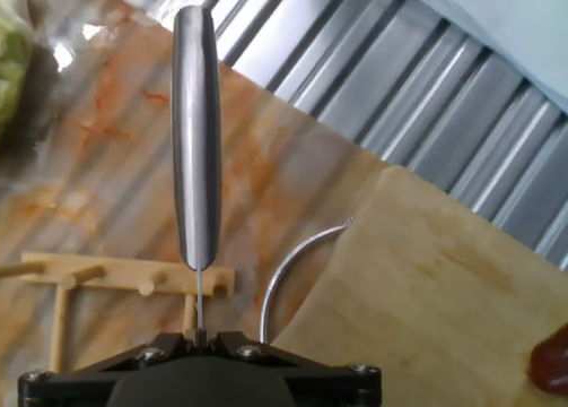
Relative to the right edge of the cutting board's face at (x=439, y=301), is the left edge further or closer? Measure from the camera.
Closer
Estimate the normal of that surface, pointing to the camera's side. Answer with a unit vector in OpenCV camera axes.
(0.16, -0.07, -0.98)
